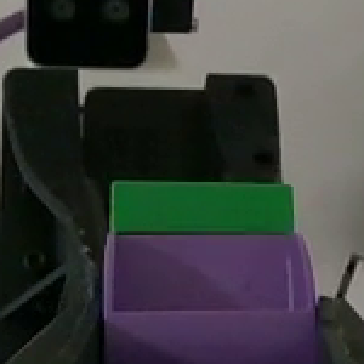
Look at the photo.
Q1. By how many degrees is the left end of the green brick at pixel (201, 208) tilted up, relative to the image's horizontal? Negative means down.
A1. 1

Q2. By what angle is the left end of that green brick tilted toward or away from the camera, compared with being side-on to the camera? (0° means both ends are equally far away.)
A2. 0°

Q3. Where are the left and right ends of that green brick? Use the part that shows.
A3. (110, 206) and (292, 210)

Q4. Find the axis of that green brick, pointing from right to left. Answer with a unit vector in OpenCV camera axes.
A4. [-1.00, -0.02, 0.02]

